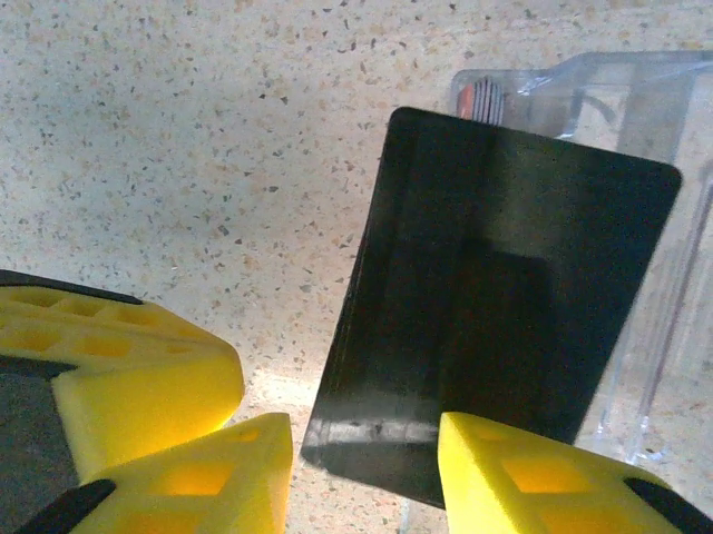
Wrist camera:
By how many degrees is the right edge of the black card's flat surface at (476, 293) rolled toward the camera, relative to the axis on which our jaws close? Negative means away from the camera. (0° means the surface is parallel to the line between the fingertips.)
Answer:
9
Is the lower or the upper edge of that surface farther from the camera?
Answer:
The lower edge.
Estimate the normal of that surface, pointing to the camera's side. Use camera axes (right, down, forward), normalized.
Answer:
(-0.17, 0.16, -0.97)
